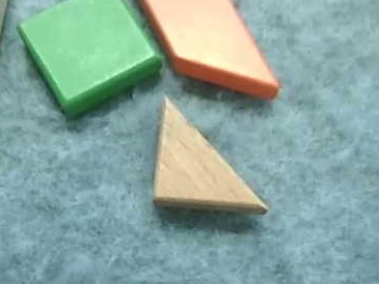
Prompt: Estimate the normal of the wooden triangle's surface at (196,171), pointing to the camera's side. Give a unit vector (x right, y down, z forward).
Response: [0.04, -0.42, -0.91]

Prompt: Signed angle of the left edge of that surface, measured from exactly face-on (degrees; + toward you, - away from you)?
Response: 4

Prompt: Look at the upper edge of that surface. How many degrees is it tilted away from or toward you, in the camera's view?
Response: 21 degrees away.

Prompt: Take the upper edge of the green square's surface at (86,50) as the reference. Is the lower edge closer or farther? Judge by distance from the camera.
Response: Closer.

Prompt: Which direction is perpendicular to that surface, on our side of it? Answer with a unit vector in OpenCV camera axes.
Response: [0.05, -0.40, -0.92]

